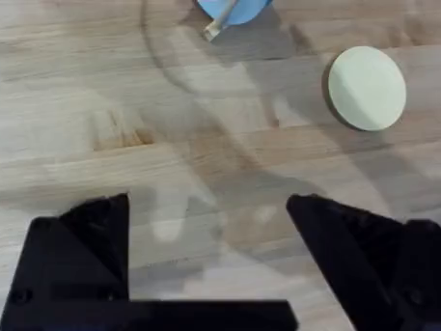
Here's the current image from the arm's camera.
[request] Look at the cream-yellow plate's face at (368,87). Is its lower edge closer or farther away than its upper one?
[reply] Closer.
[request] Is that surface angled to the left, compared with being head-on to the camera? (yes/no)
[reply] No.
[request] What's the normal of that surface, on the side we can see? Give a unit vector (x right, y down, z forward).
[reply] [0.38, -0.15, -0.91]
